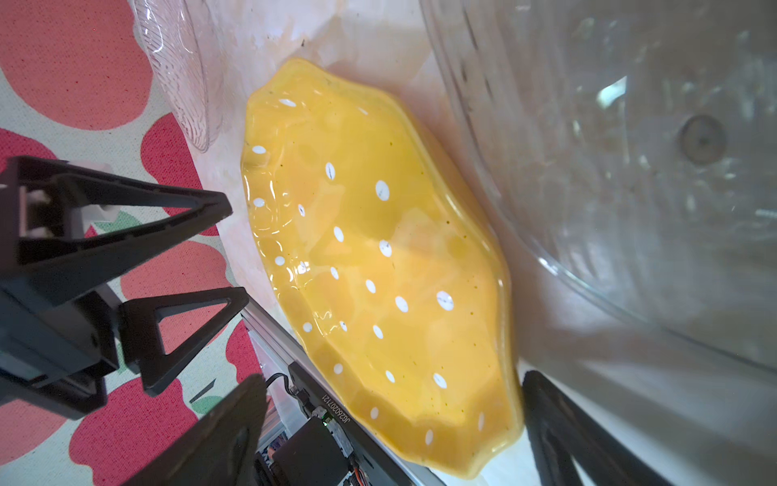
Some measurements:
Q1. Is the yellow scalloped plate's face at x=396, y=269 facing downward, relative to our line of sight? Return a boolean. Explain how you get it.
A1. Normal (right, down, forward): (-0.68, 0.39, -0.63)
Result: true

